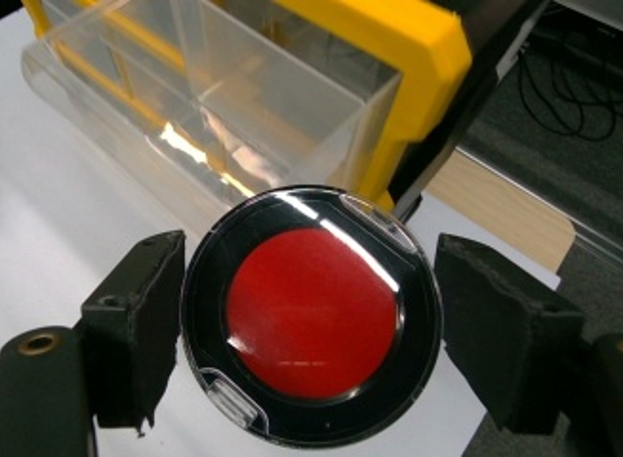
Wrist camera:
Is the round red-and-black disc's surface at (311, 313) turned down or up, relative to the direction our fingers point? Up
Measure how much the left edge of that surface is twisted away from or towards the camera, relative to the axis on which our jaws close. Away from the camera by 3 degrees
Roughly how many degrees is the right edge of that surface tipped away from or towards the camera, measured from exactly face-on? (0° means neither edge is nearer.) Away from the camera by 4 degrees
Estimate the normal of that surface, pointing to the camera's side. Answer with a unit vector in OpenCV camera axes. x=0.06, y=-0.29, z=-0.96
